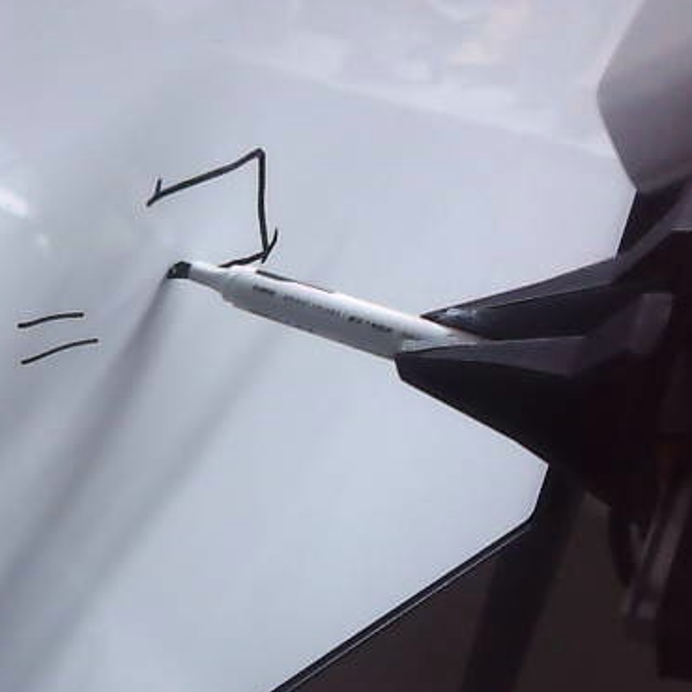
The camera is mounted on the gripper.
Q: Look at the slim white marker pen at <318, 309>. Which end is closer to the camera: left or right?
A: Right.
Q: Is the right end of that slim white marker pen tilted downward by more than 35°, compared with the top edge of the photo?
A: No.
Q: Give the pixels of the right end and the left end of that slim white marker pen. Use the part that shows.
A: <476, 354> and <169, 267>
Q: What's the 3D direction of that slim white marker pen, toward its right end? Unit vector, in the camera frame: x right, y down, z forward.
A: x=0.91, y=0.29, z=-0.28
